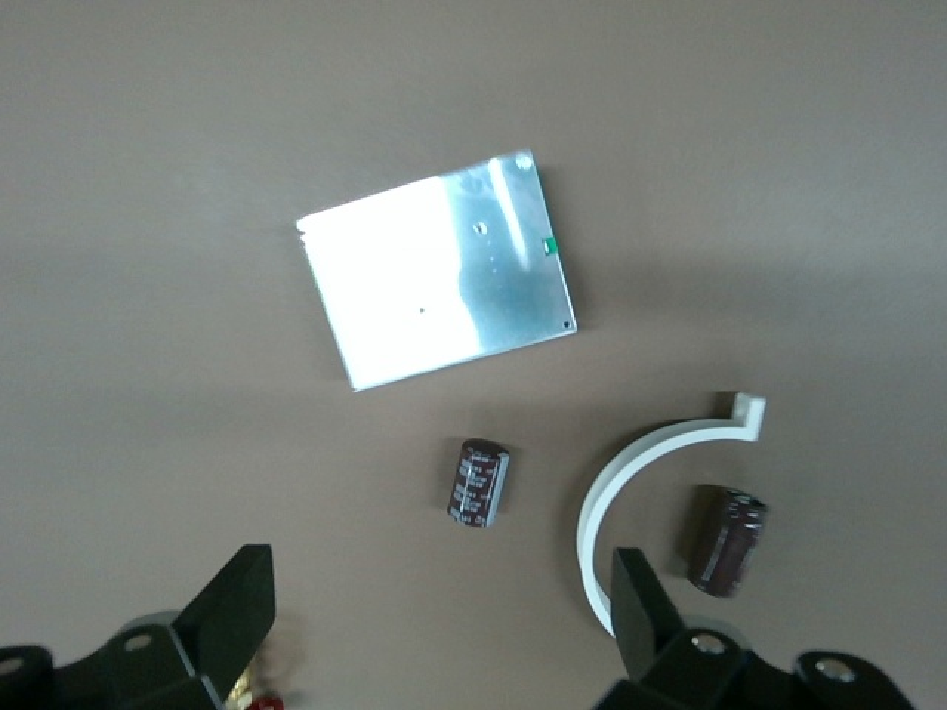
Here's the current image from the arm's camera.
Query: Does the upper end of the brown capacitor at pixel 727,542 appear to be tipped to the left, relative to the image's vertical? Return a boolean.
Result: False
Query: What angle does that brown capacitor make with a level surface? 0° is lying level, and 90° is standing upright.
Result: 3 degrees
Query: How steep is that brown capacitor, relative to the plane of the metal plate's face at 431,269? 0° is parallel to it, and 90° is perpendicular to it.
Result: 5 degrees
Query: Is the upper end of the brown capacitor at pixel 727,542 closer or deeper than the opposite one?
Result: Closer
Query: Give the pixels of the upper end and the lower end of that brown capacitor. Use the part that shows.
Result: 745,492 and 709,594
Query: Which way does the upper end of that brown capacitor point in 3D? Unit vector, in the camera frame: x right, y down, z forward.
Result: (0.26, -0.96, -0.13)
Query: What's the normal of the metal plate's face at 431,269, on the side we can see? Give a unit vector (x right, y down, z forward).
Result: (-0.06, 0.20, -0.98)
